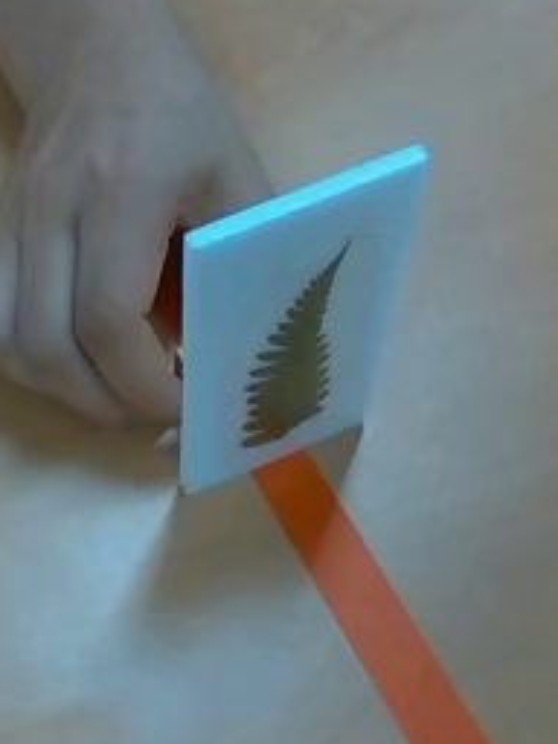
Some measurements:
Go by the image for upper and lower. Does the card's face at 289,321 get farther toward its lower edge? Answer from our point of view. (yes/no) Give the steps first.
Normal (right, down, forward): x=0.50, y=0.71, z=-0.50
Result: Yes.
